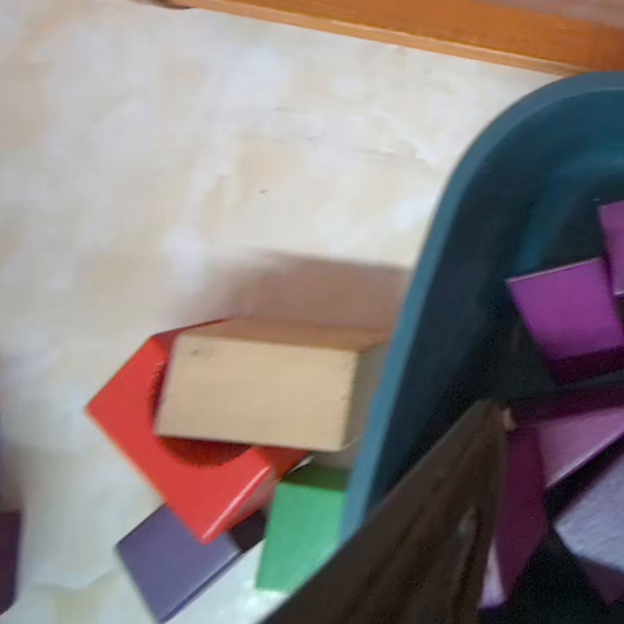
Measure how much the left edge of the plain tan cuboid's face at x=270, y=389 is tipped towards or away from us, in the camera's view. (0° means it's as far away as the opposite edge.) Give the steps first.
Normal (right, down, forward): x=-0.53, y=0.08, z=-0.85
Result: Away by 34 degrees
